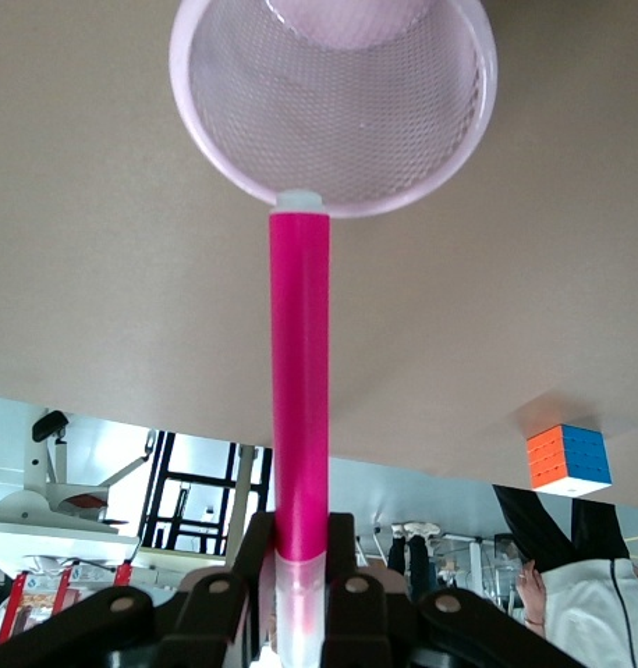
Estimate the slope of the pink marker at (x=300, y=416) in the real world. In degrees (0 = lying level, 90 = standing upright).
45°

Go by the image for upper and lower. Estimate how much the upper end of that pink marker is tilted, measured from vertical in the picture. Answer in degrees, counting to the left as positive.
0

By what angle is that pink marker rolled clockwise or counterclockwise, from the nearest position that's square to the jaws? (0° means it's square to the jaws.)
clockwise by 2°

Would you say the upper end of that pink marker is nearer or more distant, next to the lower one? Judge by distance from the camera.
nearer

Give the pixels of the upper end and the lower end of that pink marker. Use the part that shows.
(x=299, y=191) and (x=303, y=667)

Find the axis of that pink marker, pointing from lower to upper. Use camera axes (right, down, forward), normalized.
x=0.00, y=-0.97, z=-0.23

